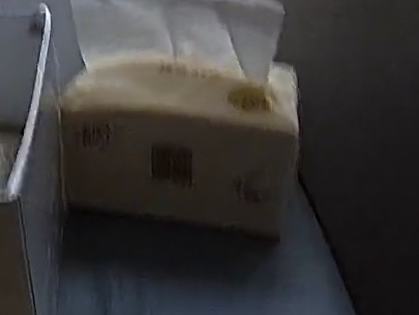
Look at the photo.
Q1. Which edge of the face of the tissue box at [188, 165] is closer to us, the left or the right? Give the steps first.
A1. Normal (right, down, forward): [-0.12, 0.48, -0.87]
Result: right

